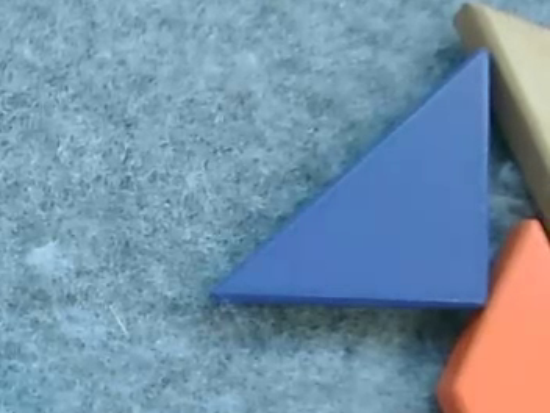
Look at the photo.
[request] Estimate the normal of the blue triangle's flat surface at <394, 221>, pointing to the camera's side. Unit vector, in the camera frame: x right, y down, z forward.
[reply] (0.14, -0.25, -0.96)
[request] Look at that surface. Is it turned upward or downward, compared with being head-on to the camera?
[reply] up
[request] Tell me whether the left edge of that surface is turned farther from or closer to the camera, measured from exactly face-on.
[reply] closer
